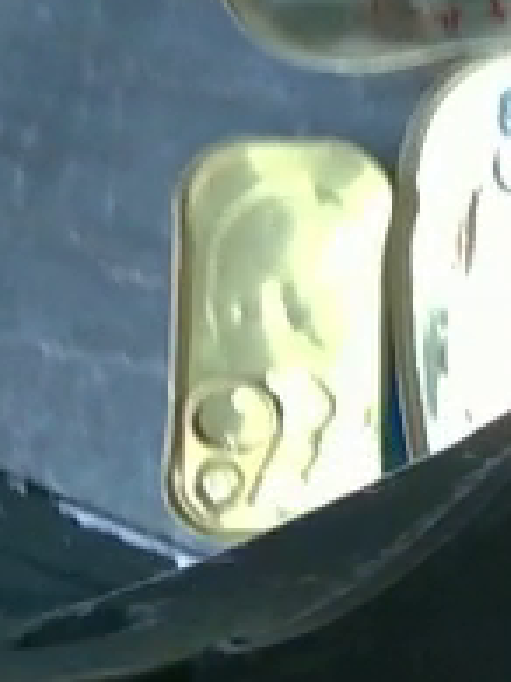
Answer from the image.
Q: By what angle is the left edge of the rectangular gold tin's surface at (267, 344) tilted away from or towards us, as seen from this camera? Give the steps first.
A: Normal (right, down, forward): x=-0.45, y=0.01, z=-0.89
Result: away from us by 26 degrees
